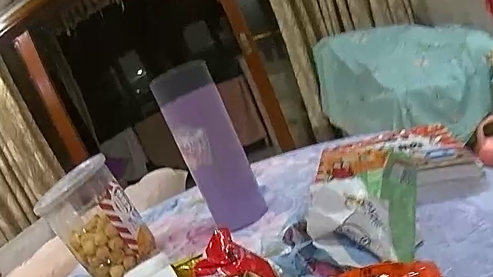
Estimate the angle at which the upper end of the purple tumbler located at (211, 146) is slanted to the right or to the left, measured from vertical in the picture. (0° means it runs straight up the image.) Left by 22°
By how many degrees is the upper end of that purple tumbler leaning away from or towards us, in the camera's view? Towards by 5°
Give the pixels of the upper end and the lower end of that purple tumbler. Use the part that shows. (178, 66) and (244, 227)
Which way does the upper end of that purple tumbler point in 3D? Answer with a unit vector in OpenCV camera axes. x=-0.34, y=-0.93, z=-0.10
